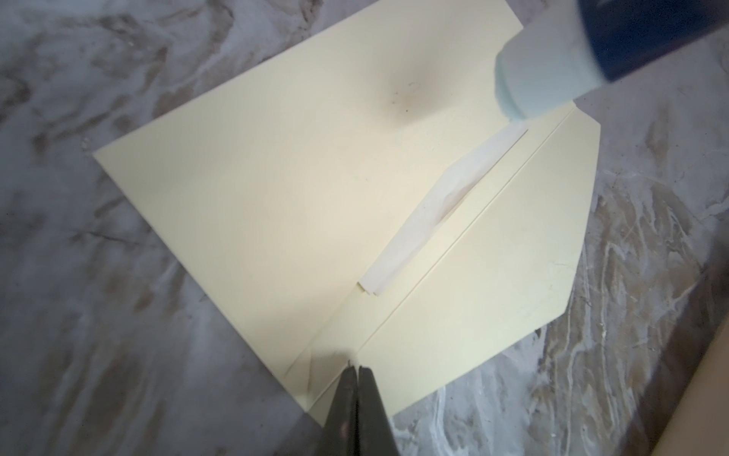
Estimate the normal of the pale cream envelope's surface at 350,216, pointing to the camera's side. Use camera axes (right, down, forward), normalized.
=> x=0.31, y=-0.19, z=-0.93
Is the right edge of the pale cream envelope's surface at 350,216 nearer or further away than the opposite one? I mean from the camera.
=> Further away
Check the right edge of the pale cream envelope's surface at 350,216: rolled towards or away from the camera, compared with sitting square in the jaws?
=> Away from the camera
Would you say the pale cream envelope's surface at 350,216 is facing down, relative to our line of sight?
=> No
